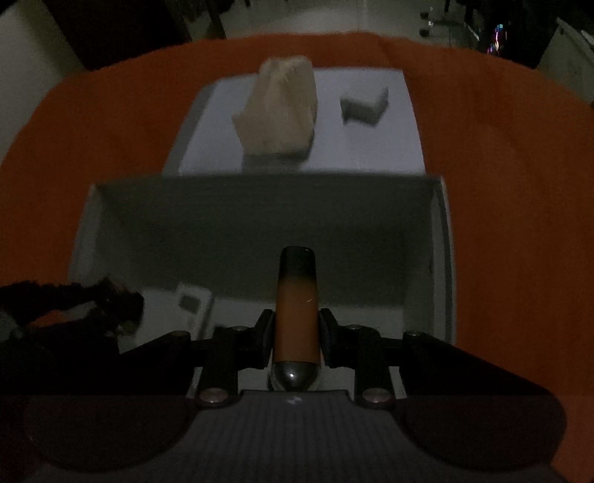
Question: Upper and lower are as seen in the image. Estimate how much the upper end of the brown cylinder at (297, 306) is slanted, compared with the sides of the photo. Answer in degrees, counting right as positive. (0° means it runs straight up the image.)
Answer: 0

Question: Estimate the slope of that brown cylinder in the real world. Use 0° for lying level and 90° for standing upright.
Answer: 24 deg

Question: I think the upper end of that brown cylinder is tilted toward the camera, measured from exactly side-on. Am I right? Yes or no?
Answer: no

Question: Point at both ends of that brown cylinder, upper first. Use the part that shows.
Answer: (297, 246) and (296, 365)

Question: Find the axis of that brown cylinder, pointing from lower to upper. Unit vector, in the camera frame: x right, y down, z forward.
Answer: (0.01, -0.72, 0.70)

